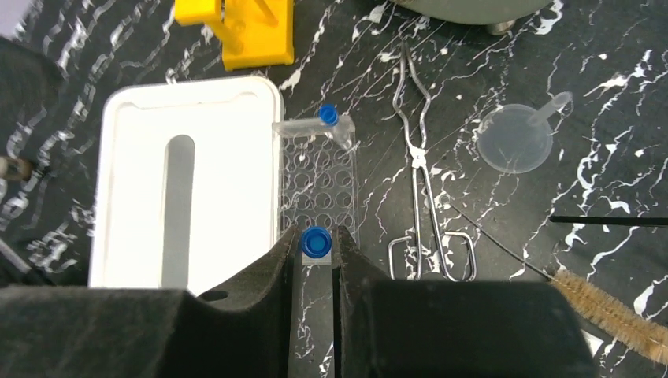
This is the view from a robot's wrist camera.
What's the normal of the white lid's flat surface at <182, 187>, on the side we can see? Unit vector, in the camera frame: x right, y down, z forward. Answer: x=-0.18, y=-0.13, z=-0.97
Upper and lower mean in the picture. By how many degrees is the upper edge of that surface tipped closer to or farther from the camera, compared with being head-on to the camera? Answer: 9 degrees farther from the camera
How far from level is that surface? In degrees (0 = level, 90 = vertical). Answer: 2 degrees
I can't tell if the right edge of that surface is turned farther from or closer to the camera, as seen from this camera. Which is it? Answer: closer to the camera
